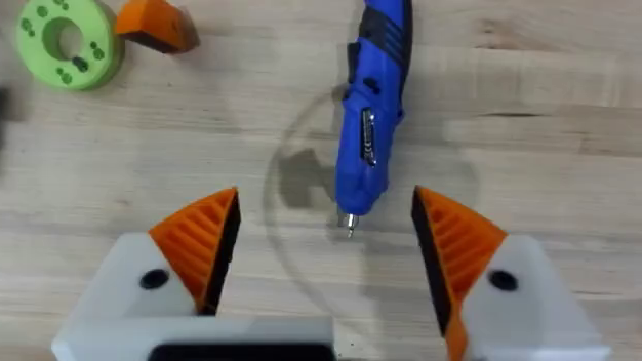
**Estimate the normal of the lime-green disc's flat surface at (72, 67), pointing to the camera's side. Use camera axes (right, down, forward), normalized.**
(-0.03, 0.15, -0.99)

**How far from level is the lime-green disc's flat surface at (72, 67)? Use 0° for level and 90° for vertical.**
0°.

